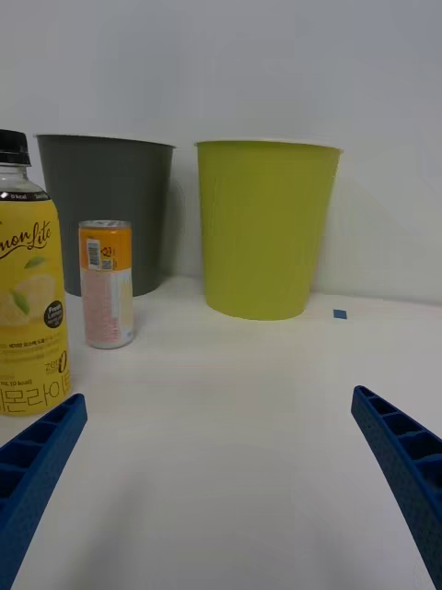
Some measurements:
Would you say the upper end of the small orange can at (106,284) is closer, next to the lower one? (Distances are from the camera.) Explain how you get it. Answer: Ends: upper (103,220); lower (109,348)
Axis, lower to upper (right, down, forward): (0.05, -0.95, -0.30)
Result: Yep
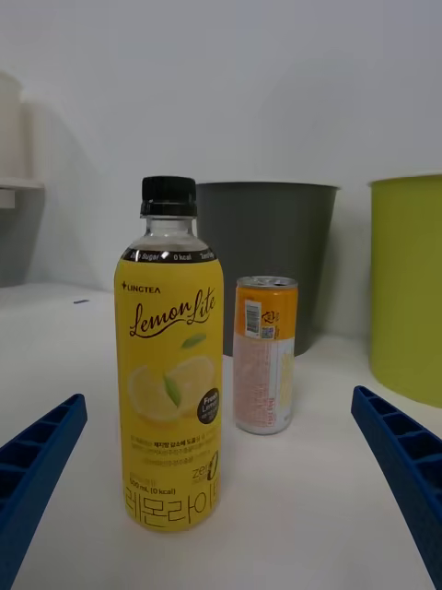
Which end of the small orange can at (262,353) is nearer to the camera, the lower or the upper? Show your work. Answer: Ends: lower (261,435); upper (262,276)
Axis, upper to lower (right, down, forward): (0.02, 0.98, 0.21)
Result: The upper end
